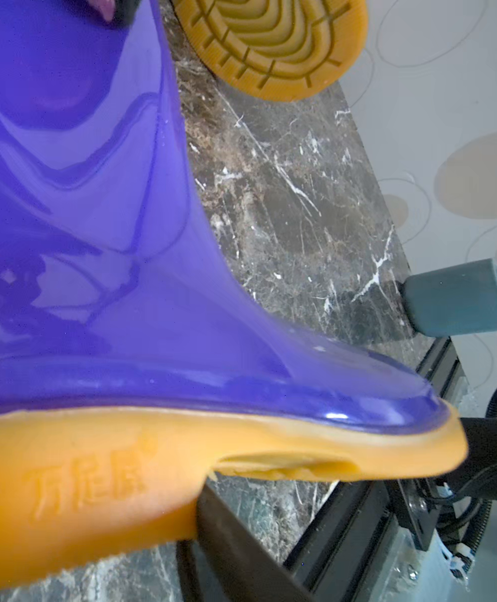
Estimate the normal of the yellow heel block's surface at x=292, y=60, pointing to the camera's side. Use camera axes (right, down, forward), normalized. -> x=-0.06, y=0.77, z=-0.64
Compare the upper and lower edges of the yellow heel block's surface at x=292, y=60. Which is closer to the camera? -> Upper
